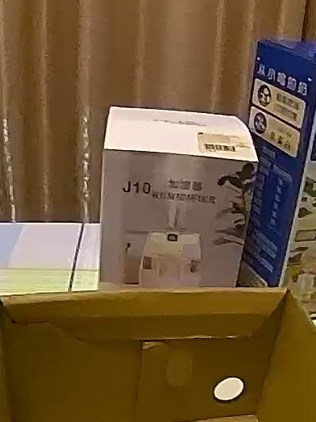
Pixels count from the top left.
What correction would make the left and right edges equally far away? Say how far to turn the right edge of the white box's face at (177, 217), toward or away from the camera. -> Turn it toward the camera by 3 deg
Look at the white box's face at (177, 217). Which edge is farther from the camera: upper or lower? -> Lower
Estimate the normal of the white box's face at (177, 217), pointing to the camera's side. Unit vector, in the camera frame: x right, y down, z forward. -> (0.03, 0.43, -0.90)
